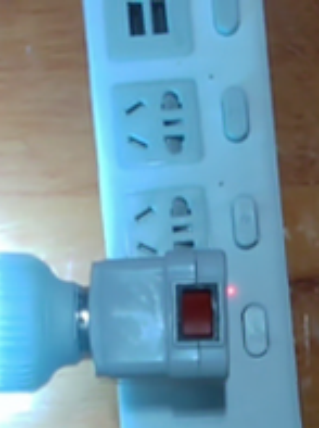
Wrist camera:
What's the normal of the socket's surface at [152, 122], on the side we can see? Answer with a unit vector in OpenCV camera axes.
x=-0.01, y=-0.23, z=-0.97

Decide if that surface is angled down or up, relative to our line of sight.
Up

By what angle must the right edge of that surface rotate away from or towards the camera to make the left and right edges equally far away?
Turn it away from the camera by 1 degree

